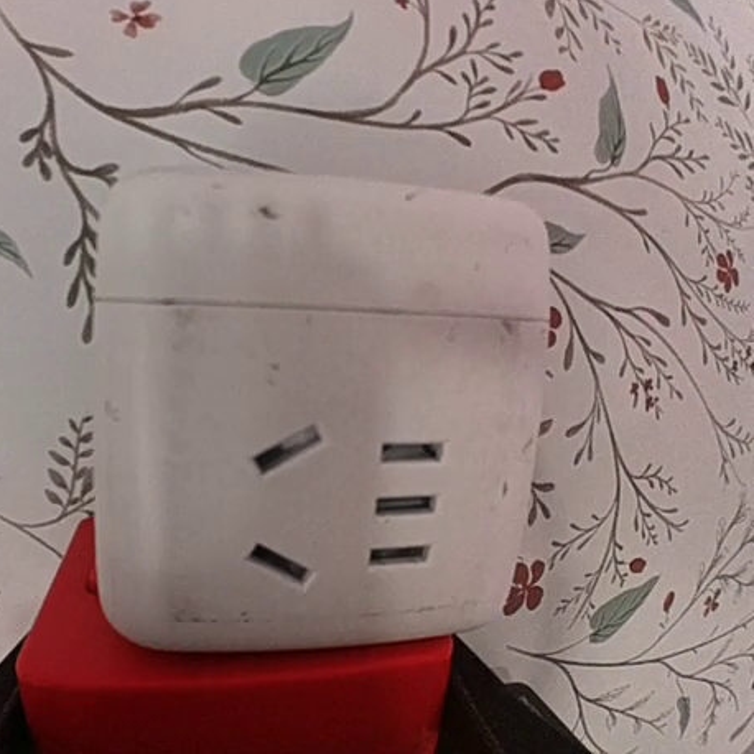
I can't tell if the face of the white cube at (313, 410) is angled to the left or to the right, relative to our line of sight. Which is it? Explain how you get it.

Normal (right, down, forward): x=0.31, y=0.16, z=-0.94
Result: right

